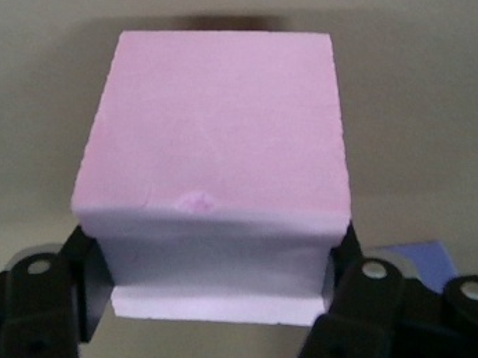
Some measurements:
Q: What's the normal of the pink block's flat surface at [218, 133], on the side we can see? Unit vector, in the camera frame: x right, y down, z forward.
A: [-0.01, -0.49, -0.87]
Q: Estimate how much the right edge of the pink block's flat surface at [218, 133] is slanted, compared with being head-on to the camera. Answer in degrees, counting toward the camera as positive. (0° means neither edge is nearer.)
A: 3
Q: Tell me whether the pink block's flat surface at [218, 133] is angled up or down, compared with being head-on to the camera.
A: Up.
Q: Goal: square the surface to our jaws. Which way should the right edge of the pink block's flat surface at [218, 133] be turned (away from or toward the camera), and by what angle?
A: Turn it 2 deg toward the camera.
